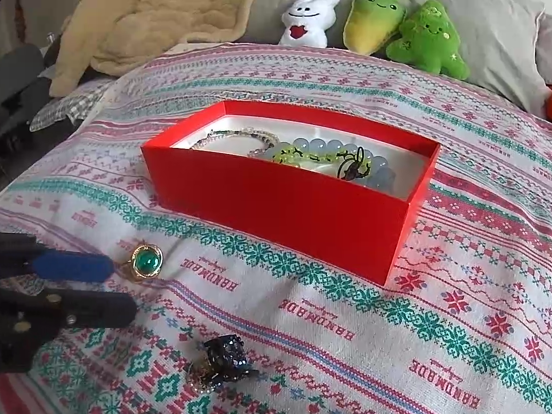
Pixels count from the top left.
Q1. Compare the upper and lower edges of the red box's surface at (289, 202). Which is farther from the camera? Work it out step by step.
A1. Normal (right, down, forward): [-0.52, 0.52, -0.67]
Result: the lower edge

